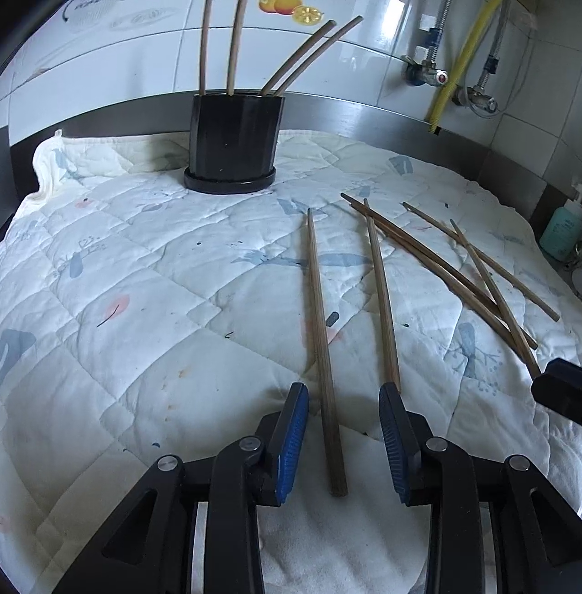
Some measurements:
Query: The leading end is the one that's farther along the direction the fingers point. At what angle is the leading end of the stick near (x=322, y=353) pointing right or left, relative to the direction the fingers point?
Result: 8 deg left.
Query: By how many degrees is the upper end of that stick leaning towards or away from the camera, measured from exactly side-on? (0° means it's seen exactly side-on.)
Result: 49 deg away from the camera.
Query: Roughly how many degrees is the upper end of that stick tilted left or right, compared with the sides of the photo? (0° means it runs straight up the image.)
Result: 6 deg left.
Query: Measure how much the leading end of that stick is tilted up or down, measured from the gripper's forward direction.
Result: 32 deg up.
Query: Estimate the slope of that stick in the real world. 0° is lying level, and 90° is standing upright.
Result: 0 deg.
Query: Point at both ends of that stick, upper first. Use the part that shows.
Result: (x=309, y=208) and (x=339, y=496)
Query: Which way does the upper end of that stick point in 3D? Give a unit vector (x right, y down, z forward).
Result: (0.00, -0.68, 0.74)
